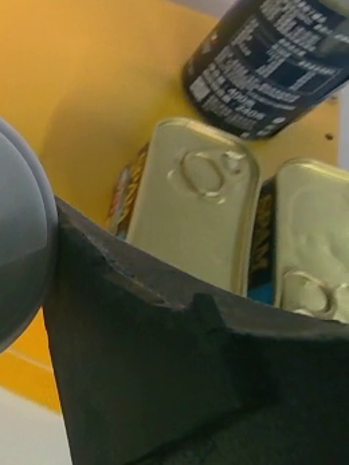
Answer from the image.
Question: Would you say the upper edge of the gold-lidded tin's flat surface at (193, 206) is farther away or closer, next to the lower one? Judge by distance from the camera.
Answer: Farther away

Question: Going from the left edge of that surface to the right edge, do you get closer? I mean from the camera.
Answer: No

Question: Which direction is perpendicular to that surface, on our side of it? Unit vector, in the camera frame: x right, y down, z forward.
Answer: (0.45, -0.34, -0.83)

